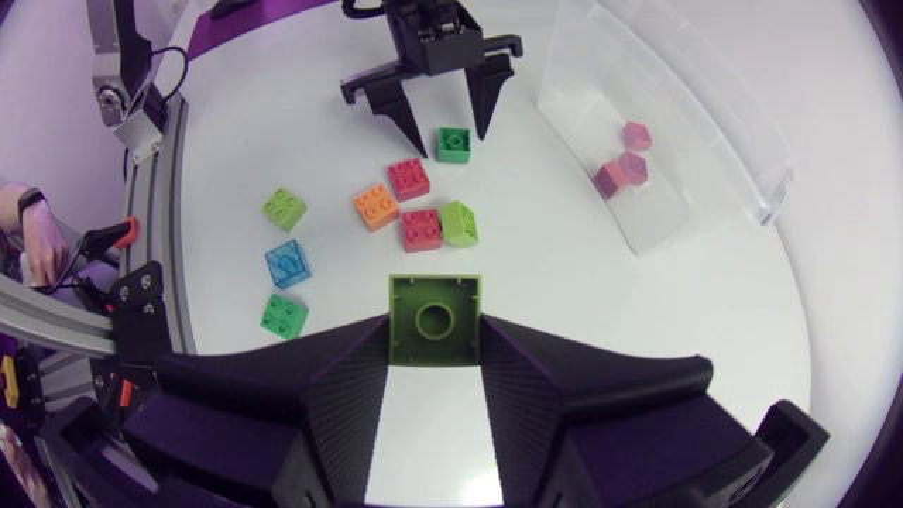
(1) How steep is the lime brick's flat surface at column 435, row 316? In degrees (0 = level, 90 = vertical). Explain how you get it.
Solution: Normal (right, down, forward): (0.04, -0.13, -0.99)
Up: (0.10, -0.32, -0.94)
Result: 12°
